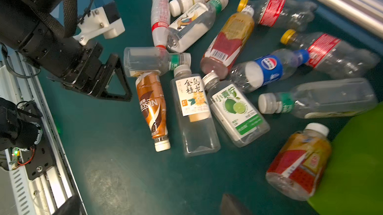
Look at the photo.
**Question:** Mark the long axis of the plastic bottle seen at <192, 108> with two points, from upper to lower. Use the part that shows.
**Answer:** <181, 64> and <203, 154>

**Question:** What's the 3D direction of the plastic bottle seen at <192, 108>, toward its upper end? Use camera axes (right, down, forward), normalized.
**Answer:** [-0.23, -0.90, 0.37]

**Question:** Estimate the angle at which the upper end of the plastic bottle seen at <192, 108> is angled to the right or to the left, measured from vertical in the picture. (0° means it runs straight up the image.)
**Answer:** 14 deg to the left.

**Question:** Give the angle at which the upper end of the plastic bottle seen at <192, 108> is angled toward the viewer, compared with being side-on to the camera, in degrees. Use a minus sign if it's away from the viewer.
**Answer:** -23

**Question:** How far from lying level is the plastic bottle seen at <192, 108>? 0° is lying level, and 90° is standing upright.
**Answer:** 2 deg.

